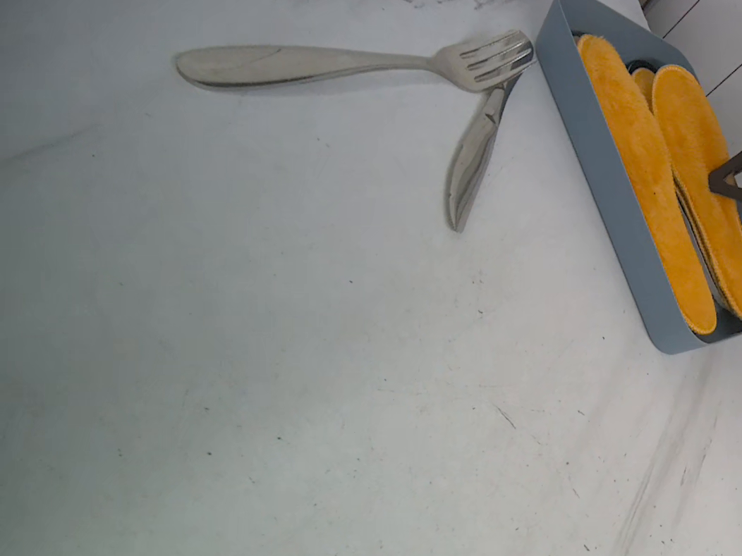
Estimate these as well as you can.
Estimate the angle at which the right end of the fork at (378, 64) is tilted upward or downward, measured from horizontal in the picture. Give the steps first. Ends: right (535, 63); left (175, 64)
Result: 0°
